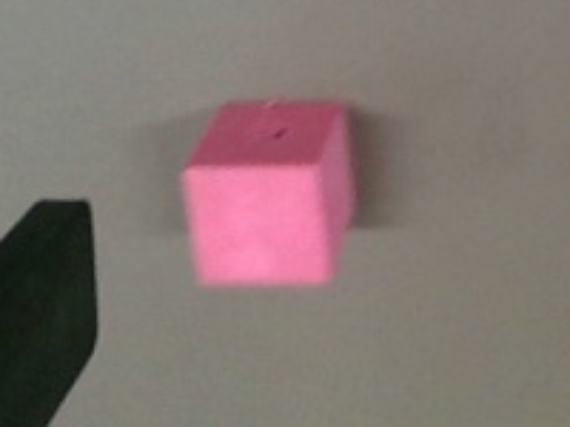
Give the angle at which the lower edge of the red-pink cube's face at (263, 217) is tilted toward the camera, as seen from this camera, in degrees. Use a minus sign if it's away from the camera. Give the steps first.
Normal (right, down, forward): (-0.22, 0.53, -0.82)
Result: -33
